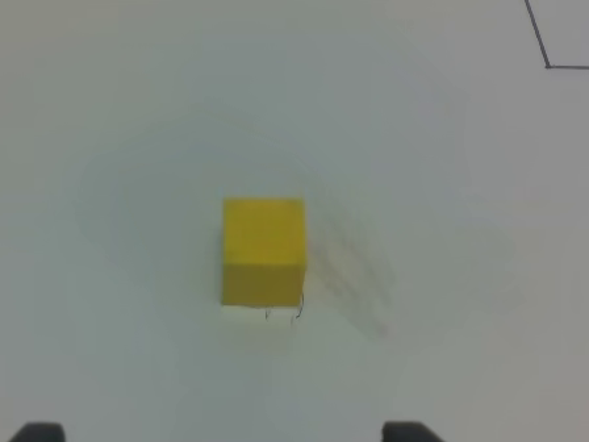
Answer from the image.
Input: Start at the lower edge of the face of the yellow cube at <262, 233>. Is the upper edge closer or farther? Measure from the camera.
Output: Farther.
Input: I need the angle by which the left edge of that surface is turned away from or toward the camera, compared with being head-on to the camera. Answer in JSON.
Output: {"direction": "toward", "degrees": 3}
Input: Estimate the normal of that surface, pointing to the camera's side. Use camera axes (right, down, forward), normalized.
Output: (0.07, -0.60, -0.80)
